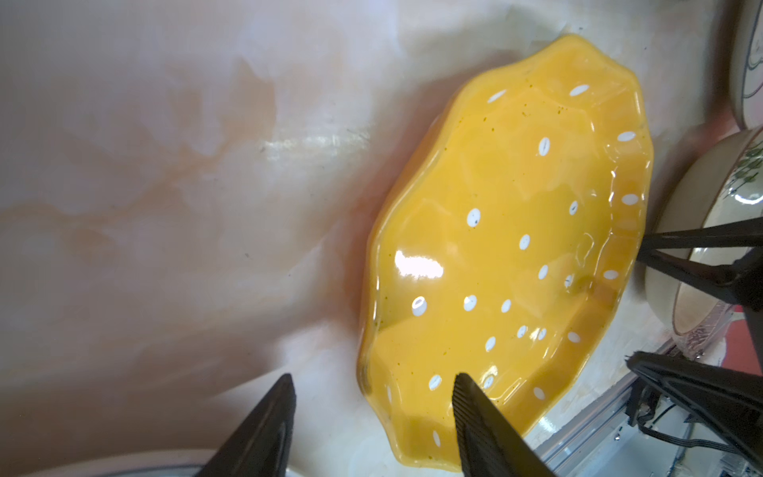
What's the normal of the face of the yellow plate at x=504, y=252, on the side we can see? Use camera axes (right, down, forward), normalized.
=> [0.46, 0.29, -0.84]
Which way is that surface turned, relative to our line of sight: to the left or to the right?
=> Right
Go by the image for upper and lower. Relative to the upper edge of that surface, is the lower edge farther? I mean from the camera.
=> Yes
